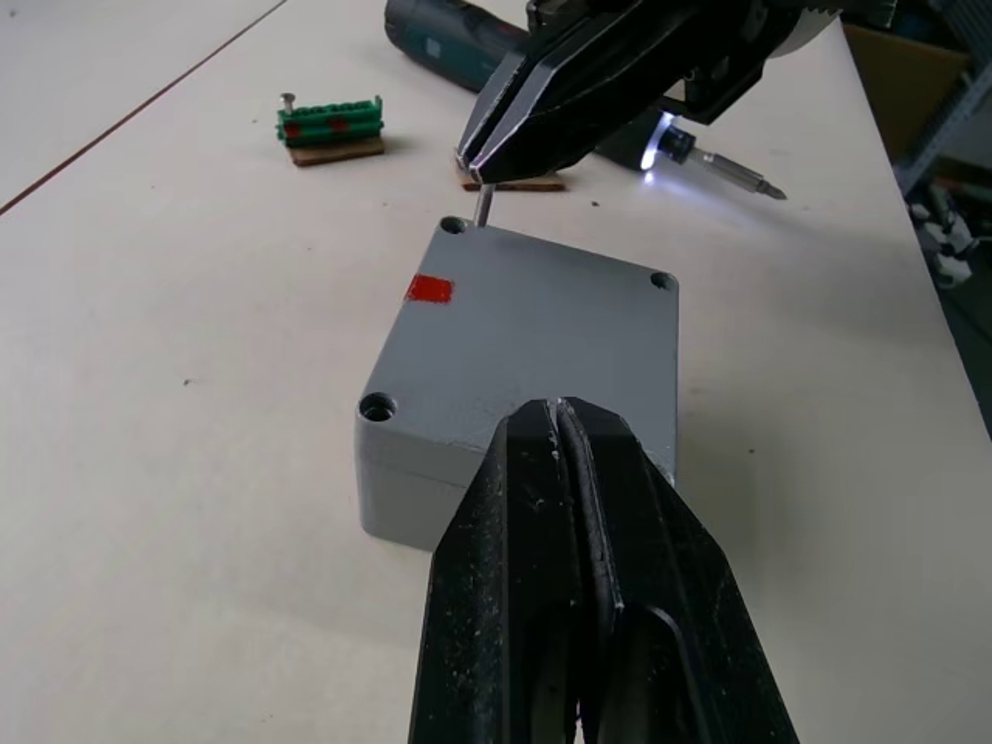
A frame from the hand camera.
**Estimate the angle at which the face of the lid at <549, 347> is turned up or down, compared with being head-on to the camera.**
Up by 52°.

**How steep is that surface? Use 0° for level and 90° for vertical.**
12°.

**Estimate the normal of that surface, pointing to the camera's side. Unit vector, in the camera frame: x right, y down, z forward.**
[0.05, -0.76, -0.65]

